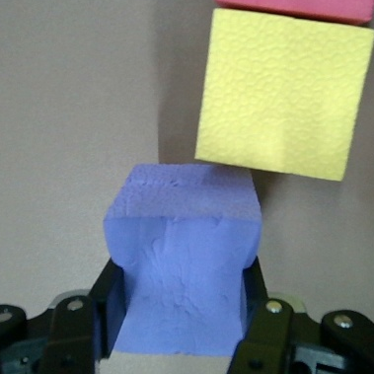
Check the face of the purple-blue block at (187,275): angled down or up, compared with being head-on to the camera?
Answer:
down
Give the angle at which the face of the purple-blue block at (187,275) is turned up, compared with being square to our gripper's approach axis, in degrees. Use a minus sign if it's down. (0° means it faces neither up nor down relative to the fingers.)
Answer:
-7
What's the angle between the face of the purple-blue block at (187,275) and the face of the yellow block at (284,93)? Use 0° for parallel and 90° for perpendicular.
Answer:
5 degrees
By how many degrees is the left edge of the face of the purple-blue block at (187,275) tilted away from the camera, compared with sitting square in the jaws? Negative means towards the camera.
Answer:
1
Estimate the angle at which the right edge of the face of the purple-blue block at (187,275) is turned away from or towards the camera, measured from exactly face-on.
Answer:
towards by 4 degrees
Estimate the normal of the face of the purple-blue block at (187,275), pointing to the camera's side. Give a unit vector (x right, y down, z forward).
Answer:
x=-0.07, y=0.33, z=-0.94
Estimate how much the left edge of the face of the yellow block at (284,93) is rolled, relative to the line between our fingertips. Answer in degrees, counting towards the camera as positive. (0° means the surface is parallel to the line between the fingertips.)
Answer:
-6
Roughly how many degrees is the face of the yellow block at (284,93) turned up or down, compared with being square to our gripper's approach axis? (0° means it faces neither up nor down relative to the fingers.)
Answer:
down by 7 degrees
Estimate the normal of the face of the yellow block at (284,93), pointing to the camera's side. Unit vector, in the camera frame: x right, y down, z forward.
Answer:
x=-0.16, y=0.33, z=-0.93
